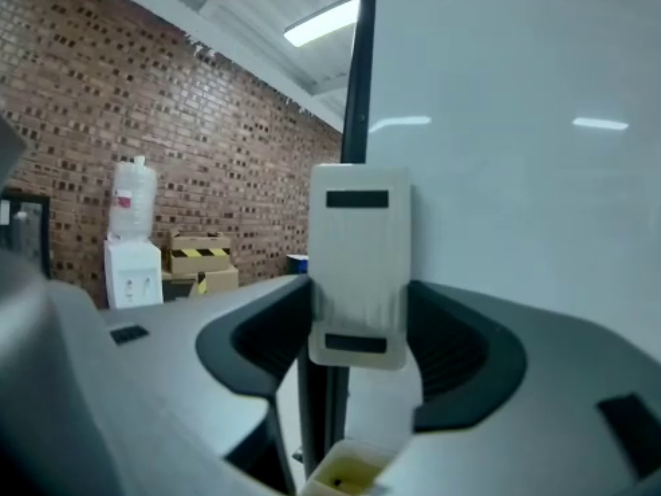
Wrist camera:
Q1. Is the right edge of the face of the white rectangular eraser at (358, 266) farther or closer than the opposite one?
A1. Closer

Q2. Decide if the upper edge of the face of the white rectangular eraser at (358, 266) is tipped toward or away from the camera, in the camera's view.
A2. Toward

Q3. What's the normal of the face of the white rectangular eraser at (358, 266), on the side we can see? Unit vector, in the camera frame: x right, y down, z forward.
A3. [-0.28, 0.21, -0.94]

